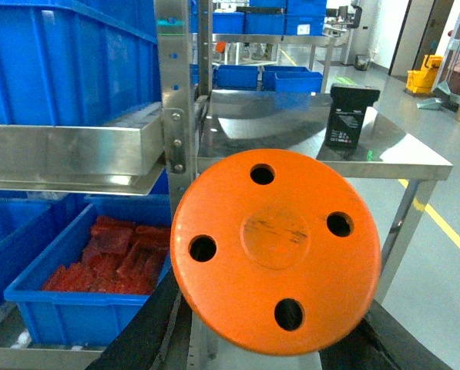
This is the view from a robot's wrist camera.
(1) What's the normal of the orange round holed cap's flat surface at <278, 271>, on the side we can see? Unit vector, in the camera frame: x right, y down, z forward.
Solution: [0.03, -0.17, -0.99]
